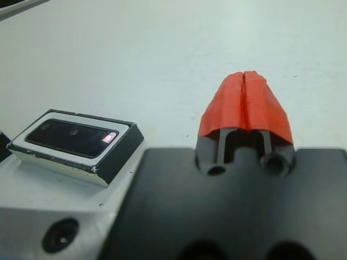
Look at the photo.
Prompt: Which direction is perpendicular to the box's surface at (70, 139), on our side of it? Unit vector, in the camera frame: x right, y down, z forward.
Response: [-0.30, -0.68, -0.67]

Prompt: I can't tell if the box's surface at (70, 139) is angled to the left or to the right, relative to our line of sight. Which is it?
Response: left

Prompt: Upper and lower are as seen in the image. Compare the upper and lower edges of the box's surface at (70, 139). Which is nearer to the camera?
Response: lower

